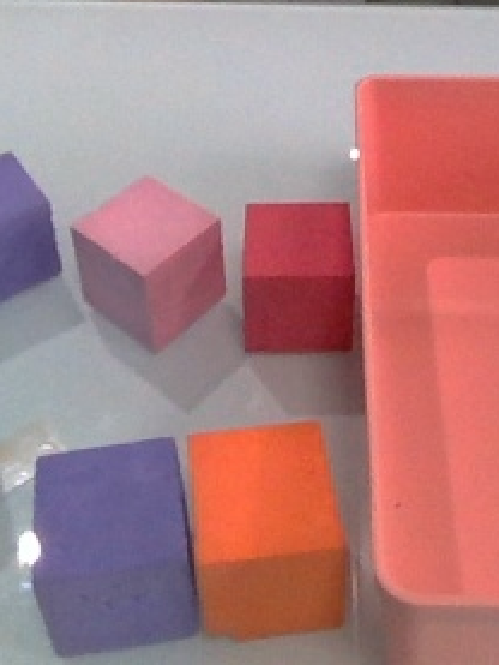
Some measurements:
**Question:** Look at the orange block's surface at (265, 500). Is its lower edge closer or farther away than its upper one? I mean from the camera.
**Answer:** closer

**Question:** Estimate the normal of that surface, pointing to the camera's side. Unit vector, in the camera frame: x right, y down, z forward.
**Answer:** (-0.03, -0.64, -0.77)

